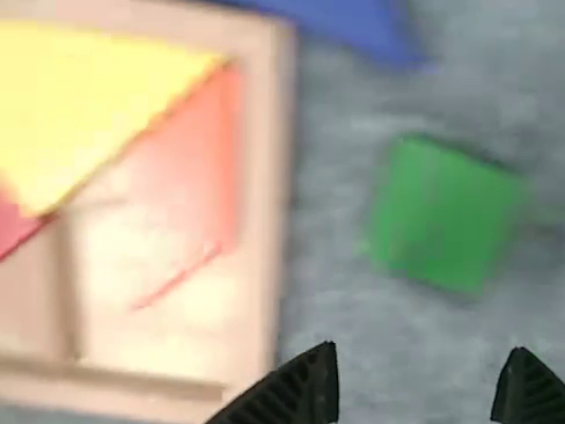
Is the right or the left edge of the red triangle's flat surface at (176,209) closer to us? right
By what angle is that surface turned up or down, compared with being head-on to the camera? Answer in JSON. {"direction": "down", "degrees": 20}
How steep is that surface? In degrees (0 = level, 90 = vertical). 6 degrees
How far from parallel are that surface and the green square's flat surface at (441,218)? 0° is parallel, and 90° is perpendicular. 8 degrees
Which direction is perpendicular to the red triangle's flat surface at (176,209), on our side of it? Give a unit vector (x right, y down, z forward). (-0.22, 0.31, -0.93)
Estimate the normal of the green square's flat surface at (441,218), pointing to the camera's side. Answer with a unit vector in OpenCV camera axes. (-0.12, 0.22, -0.97)
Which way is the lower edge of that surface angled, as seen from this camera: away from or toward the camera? away
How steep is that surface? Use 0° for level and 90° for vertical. 2 degrees
